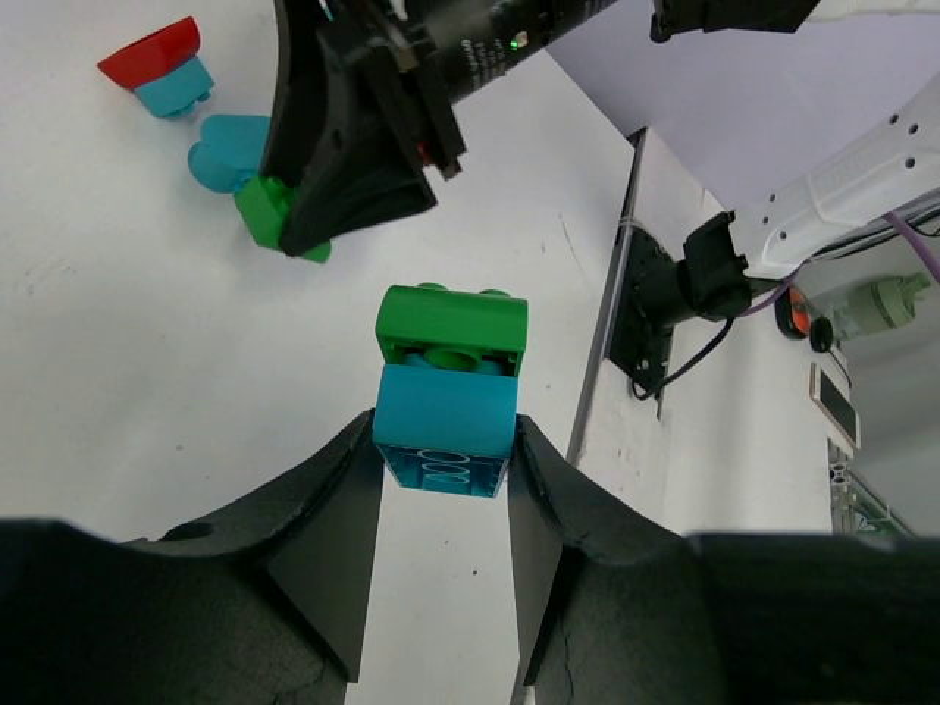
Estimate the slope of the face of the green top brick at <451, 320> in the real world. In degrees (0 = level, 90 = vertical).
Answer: 36°.
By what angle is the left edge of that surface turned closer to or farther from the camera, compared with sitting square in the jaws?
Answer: 2° closer to the camera.
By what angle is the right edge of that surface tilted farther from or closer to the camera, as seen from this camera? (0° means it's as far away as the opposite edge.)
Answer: 1° farther from the camera.
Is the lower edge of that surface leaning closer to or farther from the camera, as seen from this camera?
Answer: Closer to the camera.
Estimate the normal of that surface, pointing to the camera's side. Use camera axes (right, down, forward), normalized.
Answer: x=0.04, y=-0.45, z=-0.89
